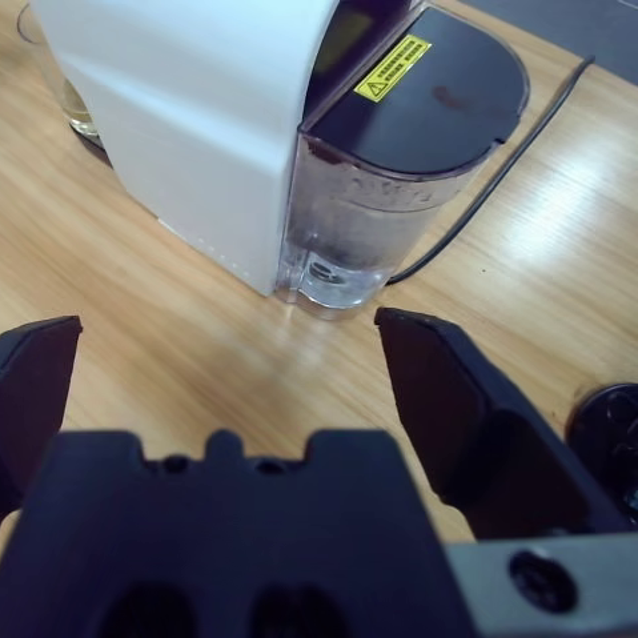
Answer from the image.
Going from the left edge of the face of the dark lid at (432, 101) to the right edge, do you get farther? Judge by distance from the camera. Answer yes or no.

Yes

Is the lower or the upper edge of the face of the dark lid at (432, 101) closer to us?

The lower edge

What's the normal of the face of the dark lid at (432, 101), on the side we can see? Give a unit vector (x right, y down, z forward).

x=0.15, y=-0.36, z=-0.92

